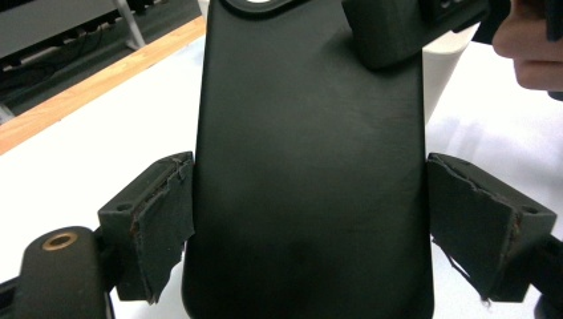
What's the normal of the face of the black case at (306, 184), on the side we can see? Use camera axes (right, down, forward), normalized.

x=-0.13, y=-0.11, z=-0.99

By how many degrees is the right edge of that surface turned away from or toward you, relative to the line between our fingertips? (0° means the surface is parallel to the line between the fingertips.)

7 degrees toward

